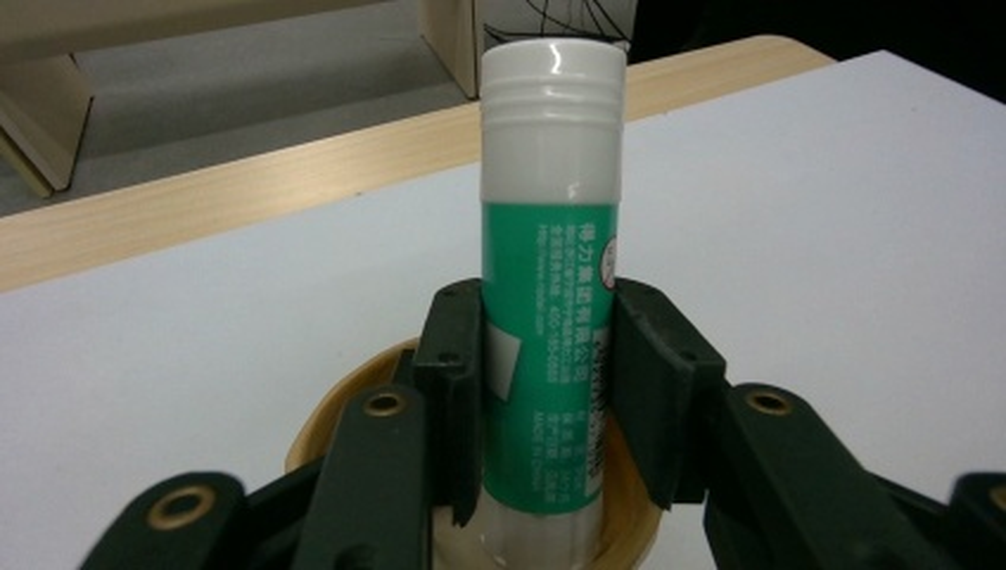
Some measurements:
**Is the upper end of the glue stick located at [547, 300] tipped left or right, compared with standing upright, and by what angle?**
3° left

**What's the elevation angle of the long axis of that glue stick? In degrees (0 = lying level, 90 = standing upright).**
51°

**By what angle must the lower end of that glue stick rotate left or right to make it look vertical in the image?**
Turn it 2° right

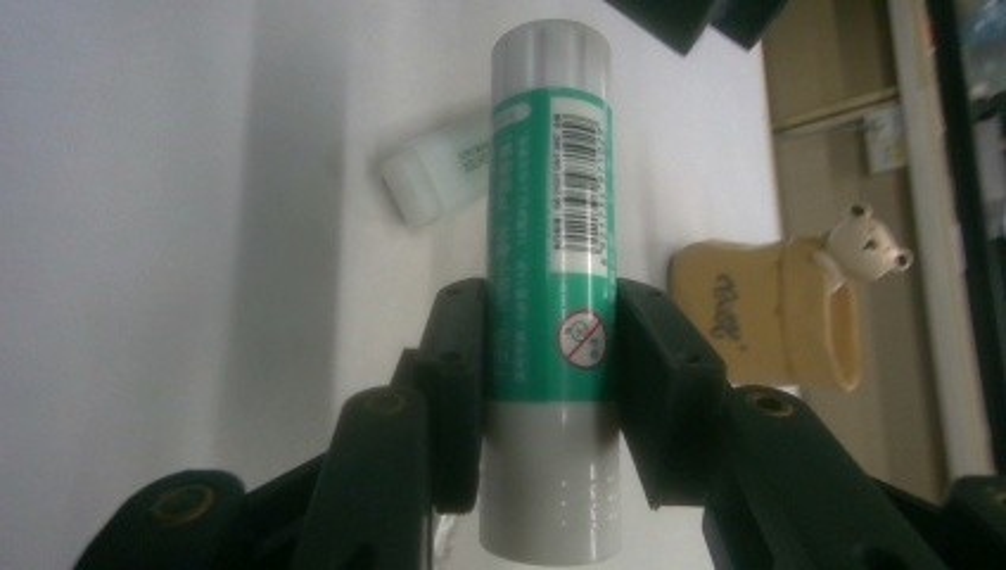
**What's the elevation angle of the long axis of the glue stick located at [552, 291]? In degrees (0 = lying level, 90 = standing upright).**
1°

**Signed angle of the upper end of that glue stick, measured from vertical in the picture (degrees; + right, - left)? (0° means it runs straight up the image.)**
1

